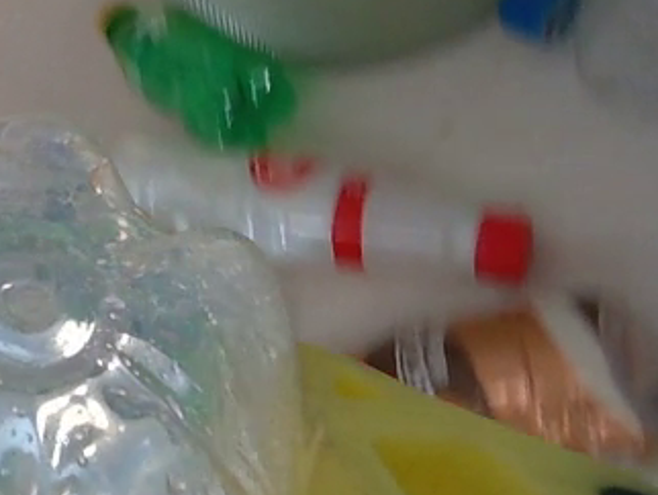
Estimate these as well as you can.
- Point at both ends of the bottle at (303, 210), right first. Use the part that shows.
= (532, 257) and (110, 169)
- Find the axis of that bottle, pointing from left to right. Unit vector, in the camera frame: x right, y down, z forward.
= (0.94, 0.20, -0.26)
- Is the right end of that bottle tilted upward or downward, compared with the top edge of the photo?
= downward
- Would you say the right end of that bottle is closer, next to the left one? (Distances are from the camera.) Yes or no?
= yes
